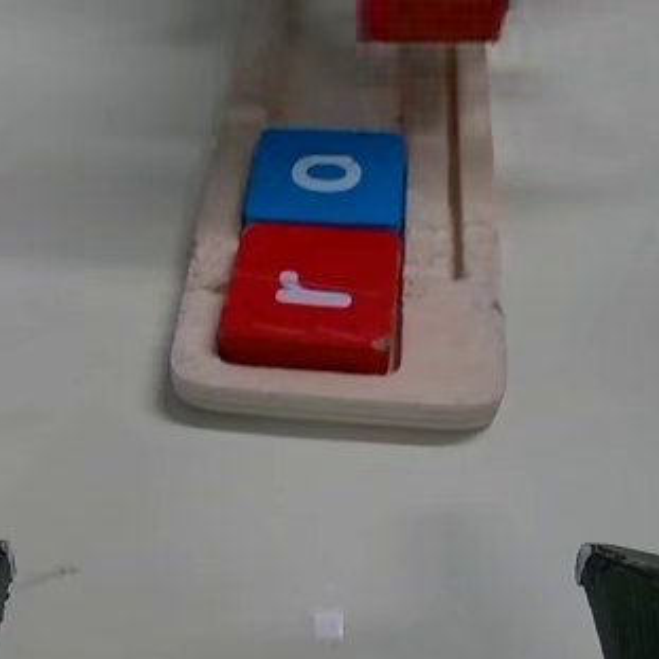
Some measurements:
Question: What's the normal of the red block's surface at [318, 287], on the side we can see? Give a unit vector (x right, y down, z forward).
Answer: [0.09, -0.72, -0.69]

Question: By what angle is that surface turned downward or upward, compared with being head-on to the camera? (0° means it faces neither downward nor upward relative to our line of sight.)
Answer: 49° up.

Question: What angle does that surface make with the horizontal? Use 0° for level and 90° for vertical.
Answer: 1°.

